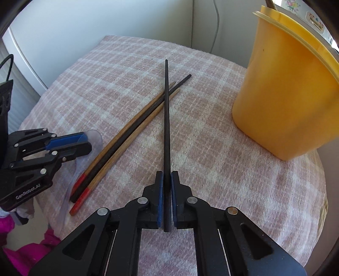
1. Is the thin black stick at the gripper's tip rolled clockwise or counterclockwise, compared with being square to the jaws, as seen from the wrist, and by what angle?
counterclockwise by 1°
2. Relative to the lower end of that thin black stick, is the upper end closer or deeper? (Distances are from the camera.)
deeper
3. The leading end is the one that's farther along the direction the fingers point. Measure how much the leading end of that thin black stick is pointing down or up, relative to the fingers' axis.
up by 51°
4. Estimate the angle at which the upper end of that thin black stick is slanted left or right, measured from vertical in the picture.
0°
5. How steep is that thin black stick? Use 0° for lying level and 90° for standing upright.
0°
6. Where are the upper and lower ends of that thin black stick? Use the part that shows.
(166, 59) and (167, 232)
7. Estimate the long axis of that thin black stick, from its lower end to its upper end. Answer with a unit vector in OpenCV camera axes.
(-0.02, -0.90, 0.43)
